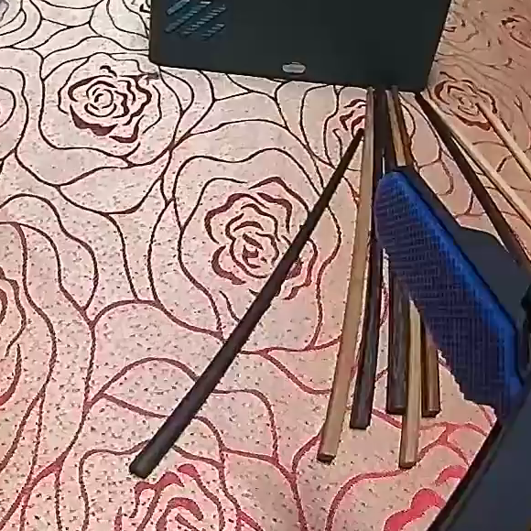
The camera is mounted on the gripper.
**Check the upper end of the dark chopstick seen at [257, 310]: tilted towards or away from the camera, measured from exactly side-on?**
Away

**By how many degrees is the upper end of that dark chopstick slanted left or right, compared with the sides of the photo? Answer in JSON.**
{"direction": "right", "degrees": 33}

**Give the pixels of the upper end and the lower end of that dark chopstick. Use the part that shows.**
[361, 130] and [134, 475]

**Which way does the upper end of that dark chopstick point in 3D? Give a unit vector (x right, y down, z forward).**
x=0.42, y=-0.67, z=0.62

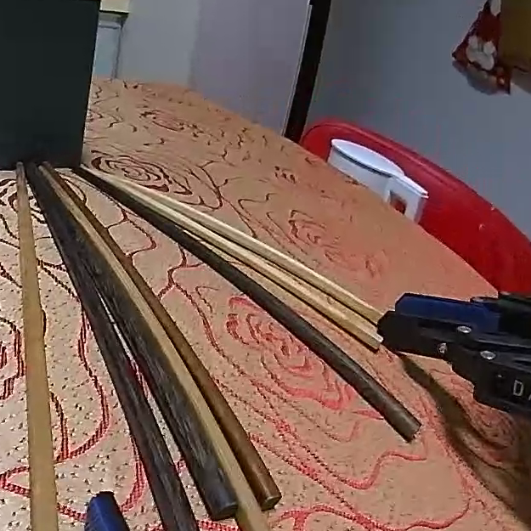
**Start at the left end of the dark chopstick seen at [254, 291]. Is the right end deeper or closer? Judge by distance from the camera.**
Closer

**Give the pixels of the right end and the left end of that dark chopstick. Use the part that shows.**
[416, 434] and [73, 168]

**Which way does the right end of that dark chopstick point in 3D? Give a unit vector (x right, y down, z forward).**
x=0.75, y=0.51, z=-0.43

